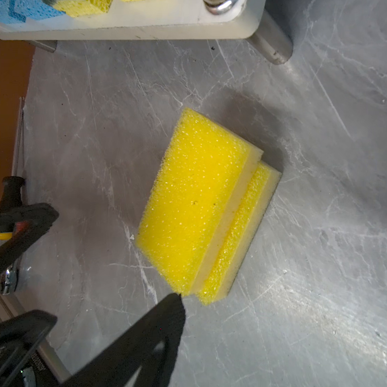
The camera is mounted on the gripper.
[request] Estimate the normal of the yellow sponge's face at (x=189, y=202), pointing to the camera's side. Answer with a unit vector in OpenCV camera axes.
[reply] [-0.76, 0.00, -0.65]
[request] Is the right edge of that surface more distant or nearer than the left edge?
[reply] nearer
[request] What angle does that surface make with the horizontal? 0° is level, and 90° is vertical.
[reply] 1°
